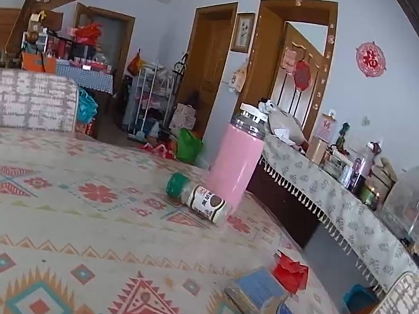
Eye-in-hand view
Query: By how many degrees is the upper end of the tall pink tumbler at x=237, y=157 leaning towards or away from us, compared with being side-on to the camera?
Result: 7° towards
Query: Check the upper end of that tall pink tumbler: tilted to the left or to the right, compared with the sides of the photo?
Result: right
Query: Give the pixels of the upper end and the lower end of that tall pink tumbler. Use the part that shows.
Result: x=254, y=106 and x=217, y=206
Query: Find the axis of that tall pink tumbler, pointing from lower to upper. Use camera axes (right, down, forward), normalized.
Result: (0.37, -0.91, -0.16)
